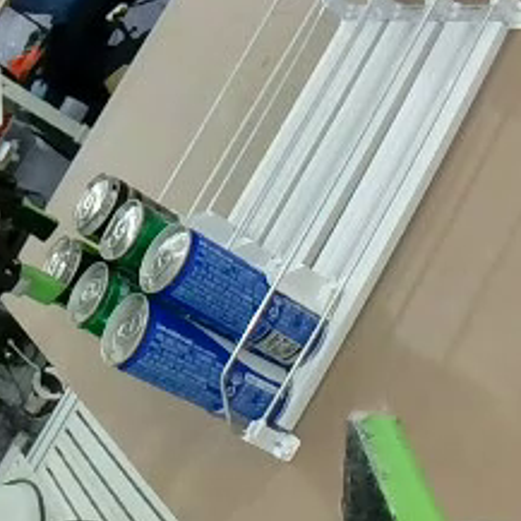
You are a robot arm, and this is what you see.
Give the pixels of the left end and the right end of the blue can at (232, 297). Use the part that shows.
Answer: (149, 247) and (314, 347)
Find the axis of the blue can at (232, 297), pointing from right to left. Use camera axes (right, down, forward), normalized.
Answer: x=-0.73, y=-0.47, z=-0.49
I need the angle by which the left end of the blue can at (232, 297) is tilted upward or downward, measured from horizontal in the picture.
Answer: up by 31 deg
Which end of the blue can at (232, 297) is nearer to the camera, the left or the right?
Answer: left
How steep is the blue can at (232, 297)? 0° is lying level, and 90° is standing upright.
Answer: 86 deg
